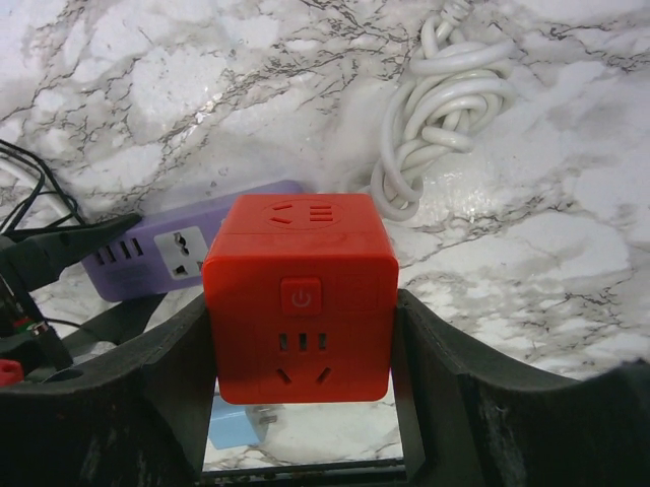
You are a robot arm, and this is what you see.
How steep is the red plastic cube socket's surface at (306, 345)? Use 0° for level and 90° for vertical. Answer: 10°
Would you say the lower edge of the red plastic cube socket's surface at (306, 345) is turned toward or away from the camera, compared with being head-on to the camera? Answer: away from the camera
